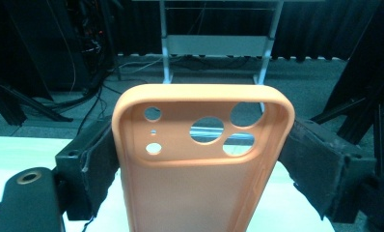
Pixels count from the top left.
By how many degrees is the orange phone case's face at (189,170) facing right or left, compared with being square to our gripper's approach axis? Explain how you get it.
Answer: Normal (right, down, forward): [0.12, 0.47, -0.87]
Fingers: [-0.06, -0.31, 0.95]
Result: right by 4°
